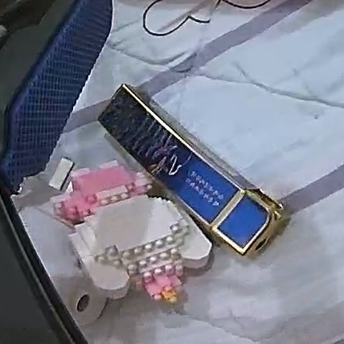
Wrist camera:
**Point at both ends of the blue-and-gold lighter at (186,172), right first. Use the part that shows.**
(269,241) and (109,96)

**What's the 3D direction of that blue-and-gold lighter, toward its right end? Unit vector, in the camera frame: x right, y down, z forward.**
(0.64, 0.66, -0.39)

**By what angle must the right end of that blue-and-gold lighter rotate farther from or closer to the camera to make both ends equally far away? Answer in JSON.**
{"turn": "farther", "degrees": 23}

